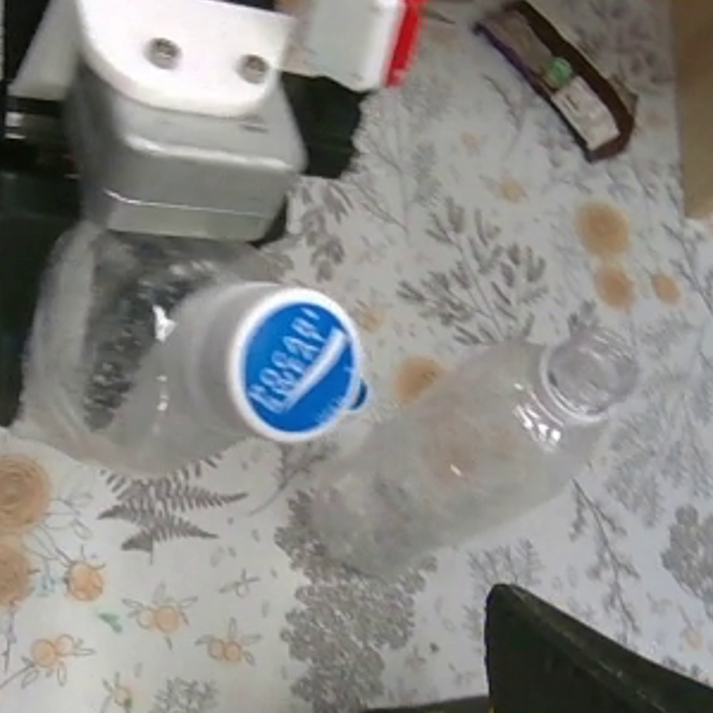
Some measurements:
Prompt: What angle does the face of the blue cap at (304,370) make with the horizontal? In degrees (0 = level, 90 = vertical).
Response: 31 degrees

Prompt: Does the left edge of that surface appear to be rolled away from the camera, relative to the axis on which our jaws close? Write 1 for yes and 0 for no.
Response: 0

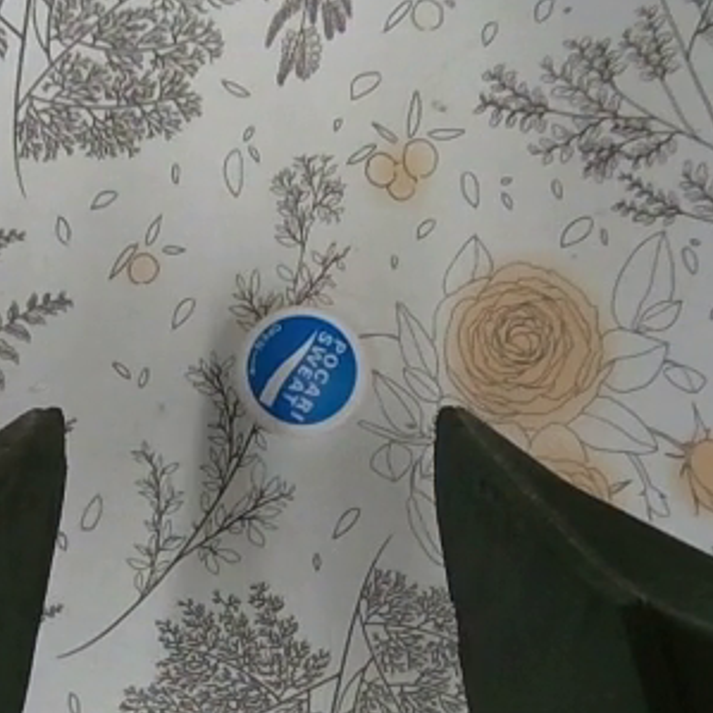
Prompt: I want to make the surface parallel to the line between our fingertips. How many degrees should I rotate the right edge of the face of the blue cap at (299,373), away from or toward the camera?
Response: 0 degrees

